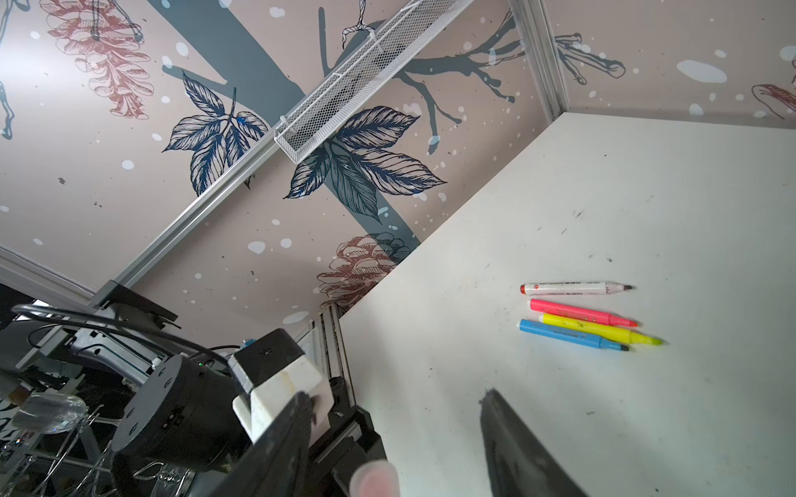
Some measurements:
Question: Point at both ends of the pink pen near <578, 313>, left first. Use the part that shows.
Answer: <528, 303> and <637, 325>

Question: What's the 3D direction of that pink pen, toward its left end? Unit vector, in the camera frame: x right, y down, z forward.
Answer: x=-0.69, y=-0.05, z=0.73

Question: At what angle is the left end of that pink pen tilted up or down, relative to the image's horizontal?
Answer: 11° up

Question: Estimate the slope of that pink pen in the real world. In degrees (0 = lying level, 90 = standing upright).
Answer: 2°

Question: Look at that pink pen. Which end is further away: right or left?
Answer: the left end

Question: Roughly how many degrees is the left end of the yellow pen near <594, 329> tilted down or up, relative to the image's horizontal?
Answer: 12° up

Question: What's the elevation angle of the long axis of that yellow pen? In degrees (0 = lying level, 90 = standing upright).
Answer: 3°

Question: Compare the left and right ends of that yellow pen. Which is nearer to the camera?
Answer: the right end

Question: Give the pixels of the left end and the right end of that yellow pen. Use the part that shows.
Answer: <538, 316> and <662, 343>

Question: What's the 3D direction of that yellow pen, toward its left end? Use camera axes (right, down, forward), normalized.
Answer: x=-0.70, y=-0.05, z=0.71

